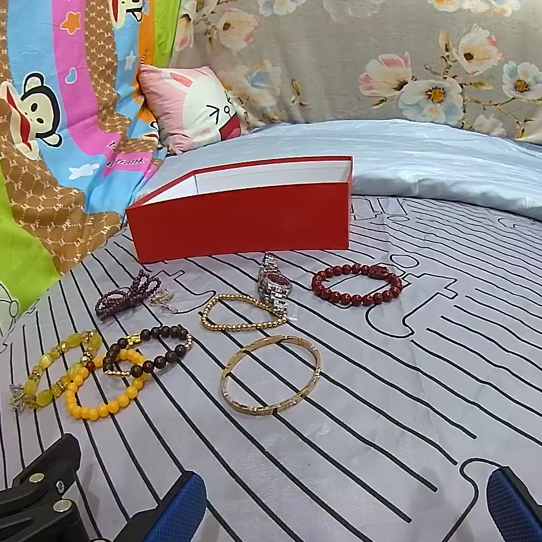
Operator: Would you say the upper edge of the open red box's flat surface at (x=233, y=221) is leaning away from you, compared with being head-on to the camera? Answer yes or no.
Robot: no
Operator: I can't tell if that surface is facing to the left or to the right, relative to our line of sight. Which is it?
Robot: left
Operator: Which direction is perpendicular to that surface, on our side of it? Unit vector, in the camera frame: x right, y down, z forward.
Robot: [-0.20, 0.48, -0.86]
